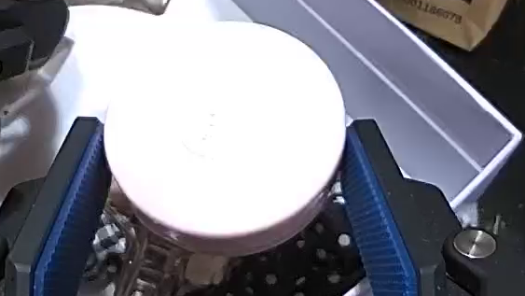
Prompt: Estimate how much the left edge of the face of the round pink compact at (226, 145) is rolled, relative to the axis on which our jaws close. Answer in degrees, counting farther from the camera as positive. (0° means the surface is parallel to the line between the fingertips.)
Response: 5

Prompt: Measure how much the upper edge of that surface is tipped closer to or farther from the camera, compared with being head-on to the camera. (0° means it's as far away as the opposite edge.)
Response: 23 deg farther.

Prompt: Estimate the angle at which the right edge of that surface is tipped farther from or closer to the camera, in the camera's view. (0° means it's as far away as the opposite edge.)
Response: 5 deg closer.

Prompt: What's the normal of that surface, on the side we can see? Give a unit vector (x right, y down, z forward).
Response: [-0.03, -0.38, -0.93]

